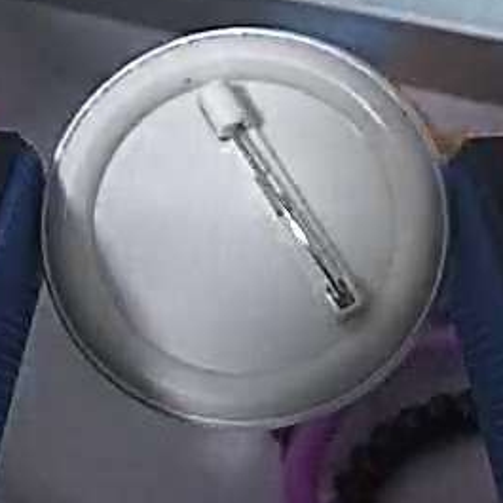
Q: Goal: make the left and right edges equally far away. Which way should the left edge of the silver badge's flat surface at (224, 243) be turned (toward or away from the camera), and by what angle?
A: Turn it toward the camera by 5°
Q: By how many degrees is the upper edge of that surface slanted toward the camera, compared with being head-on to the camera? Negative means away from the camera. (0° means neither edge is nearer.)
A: -8
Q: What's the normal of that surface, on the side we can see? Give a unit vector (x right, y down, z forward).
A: x=-0.07, y=-0.13, z=-0.99
